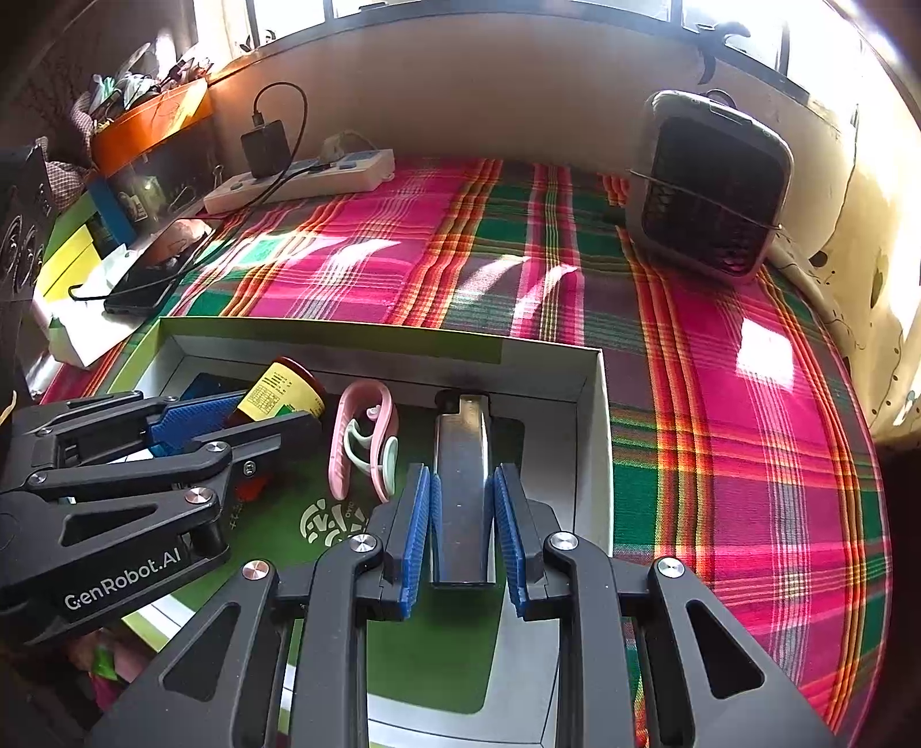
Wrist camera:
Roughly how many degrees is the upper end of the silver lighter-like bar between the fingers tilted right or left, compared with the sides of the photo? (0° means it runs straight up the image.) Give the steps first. Ends: upper x=462, y=390; lower x=460, y=588
Result: 0°.
